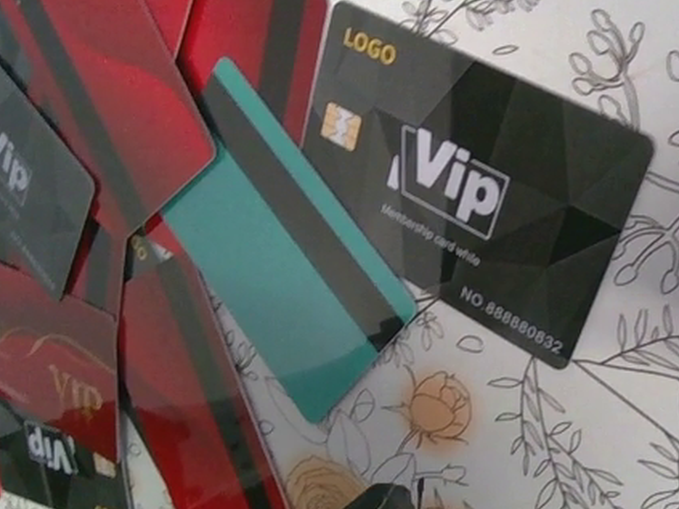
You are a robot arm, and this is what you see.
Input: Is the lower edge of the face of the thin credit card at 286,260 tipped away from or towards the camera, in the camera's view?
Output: away
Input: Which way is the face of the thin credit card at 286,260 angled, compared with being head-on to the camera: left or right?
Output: left
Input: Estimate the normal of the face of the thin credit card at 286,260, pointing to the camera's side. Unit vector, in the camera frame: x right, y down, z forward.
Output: x=-0.69, y=0.16, z=-0.70
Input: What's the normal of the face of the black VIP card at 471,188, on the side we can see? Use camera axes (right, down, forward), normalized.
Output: x=-0.69, y=0.16, z=-0.70
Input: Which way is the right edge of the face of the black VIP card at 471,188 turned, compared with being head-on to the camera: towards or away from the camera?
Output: towards
